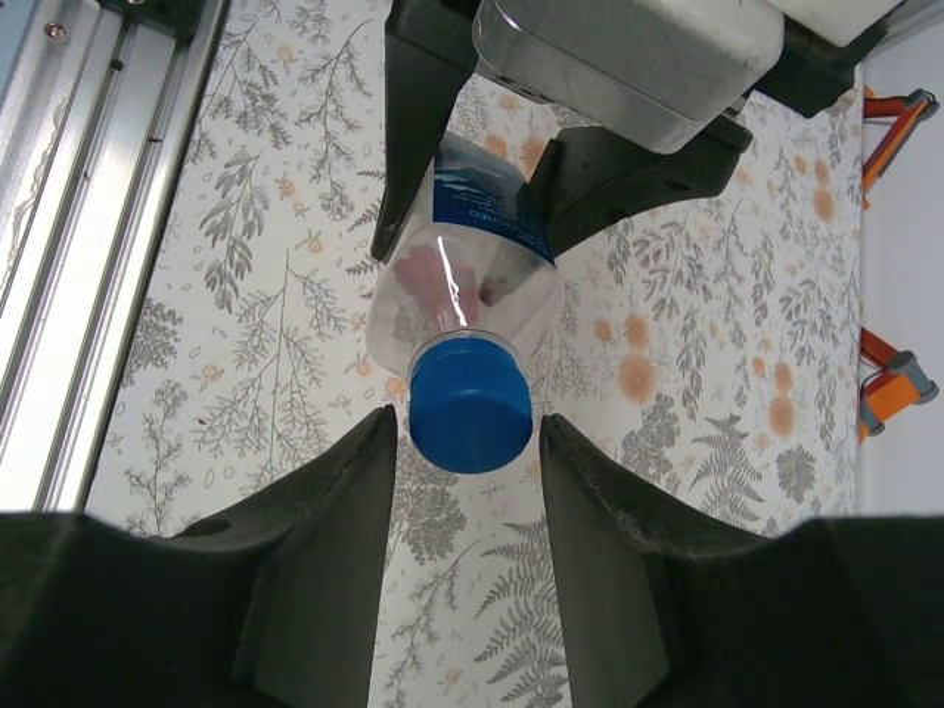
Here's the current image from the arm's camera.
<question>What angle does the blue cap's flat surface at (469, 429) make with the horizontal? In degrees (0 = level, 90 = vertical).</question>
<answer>42°</answer>
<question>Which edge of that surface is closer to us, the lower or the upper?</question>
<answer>upper</answer>
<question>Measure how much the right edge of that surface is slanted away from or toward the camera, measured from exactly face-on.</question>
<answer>away by 7°</answer>
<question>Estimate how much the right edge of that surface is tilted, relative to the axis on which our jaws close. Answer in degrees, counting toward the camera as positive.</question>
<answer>-6</answer>
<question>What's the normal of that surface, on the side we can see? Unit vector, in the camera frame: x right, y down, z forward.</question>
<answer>(0.10, 0.52, -0.85)</answer>
